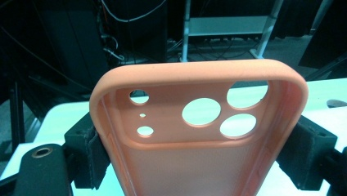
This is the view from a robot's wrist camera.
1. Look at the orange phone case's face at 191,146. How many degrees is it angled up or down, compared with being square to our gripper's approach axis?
Down by 14 degrees.
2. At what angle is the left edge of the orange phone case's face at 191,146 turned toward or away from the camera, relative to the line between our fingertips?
Toward the camera by 1 degree.
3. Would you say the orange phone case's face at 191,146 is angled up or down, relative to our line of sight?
Down.
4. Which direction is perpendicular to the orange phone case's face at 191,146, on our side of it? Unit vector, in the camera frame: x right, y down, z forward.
[0.01, 0.52, -0.85]
